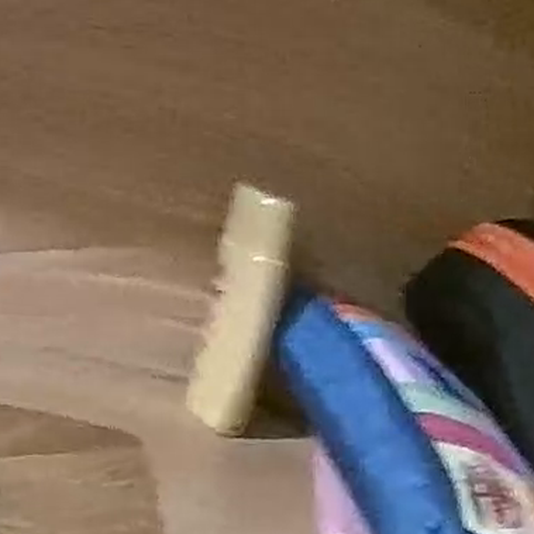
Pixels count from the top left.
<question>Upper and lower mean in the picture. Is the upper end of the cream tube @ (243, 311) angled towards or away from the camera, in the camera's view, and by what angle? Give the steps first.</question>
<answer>Ends: upper (263, 188); lower (216, 434)
Axis, lower to upper (right, down, forward): (0.24, -0.95, -0.18)
Result: Towards by 14°.</answer>
